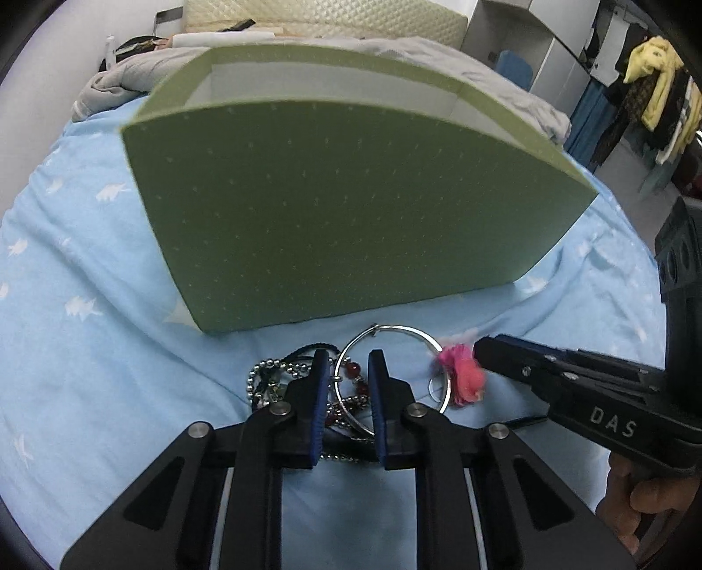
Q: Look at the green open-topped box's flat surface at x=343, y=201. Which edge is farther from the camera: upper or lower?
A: Lower.
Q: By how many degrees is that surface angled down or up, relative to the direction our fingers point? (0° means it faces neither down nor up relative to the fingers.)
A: Down by 41 degrees.
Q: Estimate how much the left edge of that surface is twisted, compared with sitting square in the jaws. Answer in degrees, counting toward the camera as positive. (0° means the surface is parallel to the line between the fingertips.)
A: 18
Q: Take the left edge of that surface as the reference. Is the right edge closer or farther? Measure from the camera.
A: Farther.
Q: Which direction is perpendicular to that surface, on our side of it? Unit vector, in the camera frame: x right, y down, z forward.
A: (0.32, 0.79, -0.53)
